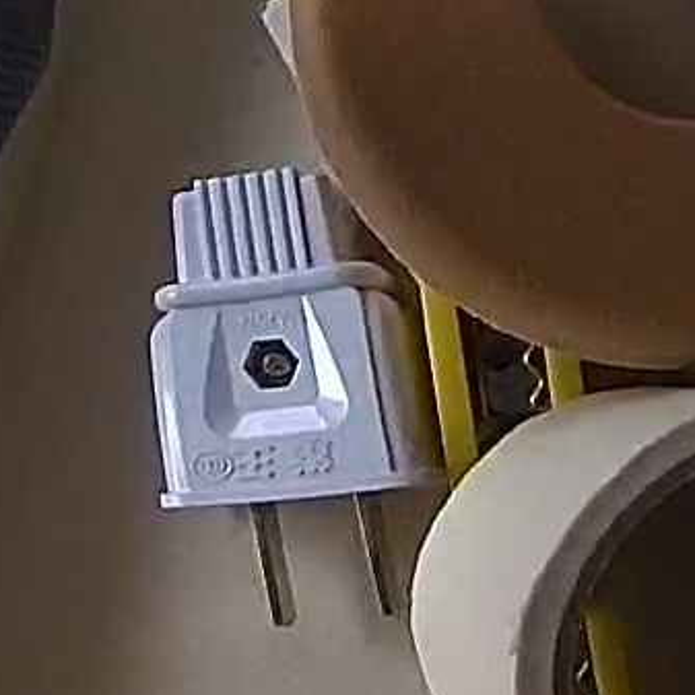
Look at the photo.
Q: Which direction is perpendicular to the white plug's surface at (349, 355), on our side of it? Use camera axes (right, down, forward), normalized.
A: [-0.23, -0.15, -0.96]
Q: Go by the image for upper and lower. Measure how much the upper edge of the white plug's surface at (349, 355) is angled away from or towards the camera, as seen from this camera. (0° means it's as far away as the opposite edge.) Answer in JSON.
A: {"direction": "away", "degrees": 8}
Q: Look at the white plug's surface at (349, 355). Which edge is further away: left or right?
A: The left edge
